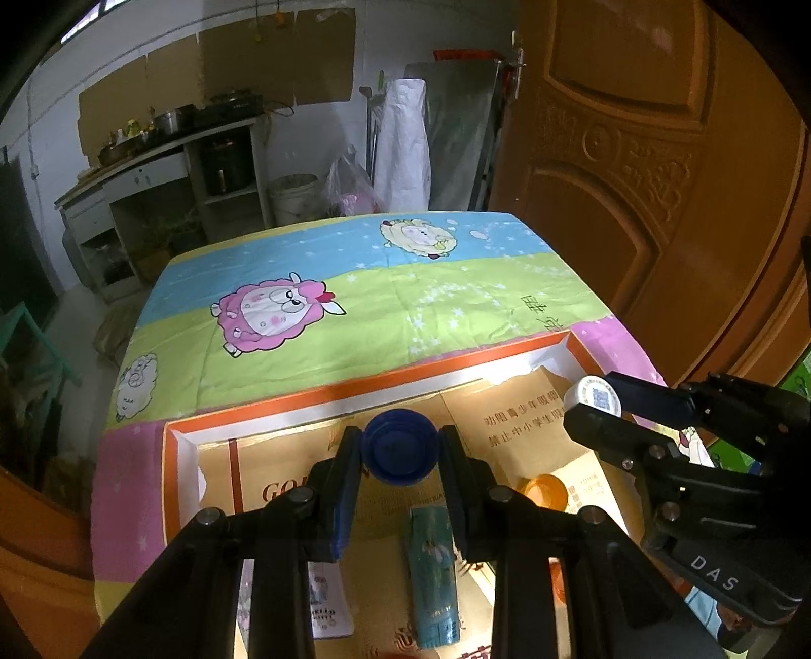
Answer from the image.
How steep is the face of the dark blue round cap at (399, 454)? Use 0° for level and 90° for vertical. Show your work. Normal (right, down, forward): (0.05, -0.36, -0.93)
Up: (0.04, -0.72, -0.69)
Result: 25 deg
